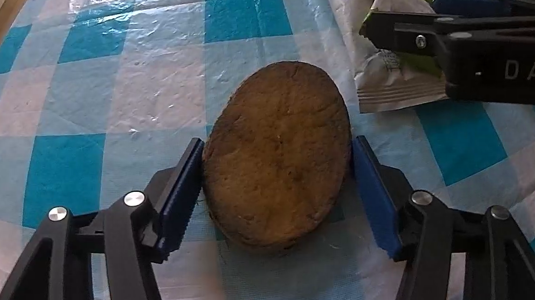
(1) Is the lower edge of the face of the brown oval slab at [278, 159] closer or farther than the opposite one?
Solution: closer
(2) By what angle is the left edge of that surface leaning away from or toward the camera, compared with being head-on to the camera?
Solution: 5 degrees toward
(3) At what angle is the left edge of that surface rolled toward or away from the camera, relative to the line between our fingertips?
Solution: 4 degrees toward
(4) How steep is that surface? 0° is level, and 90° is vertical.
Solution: 3 degrees
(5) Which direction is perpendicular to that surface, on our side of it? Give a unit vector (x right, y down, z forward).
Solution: [0.06, -0.36, -0.93]
